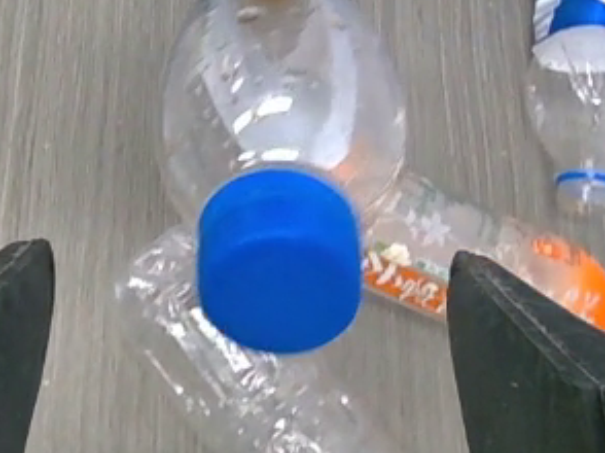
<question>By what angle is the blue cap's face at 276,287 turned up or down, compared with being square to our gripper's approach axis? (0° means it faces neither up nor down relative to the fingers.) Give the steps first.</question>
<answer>Normal (right, down, forward): x=0.06, y=0.57, z=-0.82
Fingers: x=-0.02, y=-0.81, z=0.58
Result: up by 20°</answer>
